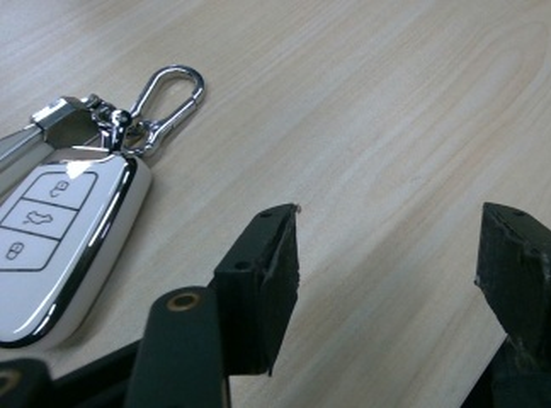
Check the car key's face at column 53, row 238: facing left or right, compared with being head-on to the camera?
left
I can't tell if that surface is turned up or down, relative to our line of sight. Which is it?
up
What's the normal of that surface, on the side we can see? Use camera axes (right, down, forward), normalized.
x=-0.15, y=-0.38, z=-0.91
